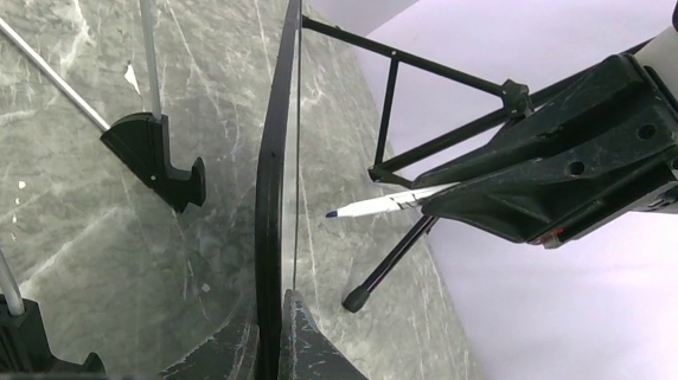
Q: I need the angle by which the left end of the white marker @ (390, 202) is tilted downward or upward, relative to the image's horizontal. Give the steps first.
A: Ends: left (326, 217); right (457, 187)
Result: Downward by 13°.
